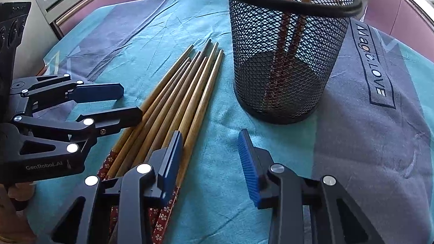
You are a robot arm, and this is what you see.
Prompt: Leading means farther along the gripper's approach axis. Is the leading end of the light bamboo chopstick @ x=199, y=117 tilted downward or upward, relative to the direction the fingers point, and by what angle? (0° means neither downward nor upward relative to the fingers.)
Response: 38° up

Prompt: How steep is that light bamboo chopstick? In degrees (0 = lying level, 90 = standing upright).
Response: 0°

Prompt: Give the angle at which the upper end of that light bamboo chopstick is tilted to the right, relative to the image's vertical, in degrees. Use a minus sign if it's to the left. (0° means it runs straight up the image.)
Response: 19

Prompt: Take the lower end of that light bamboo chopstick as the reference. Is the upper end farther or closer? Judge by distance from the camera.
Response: farther

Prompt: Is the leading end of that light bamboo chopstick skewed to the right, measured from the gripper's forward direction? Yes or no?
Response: yes

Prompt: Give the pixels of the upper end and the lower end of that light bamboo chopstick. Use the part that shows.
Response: x=222, y=49 and x=176, y=185

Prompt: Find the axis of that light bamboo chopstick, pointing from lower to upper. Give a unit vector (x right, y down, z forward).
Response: [0.23, -0.86, 0.45]

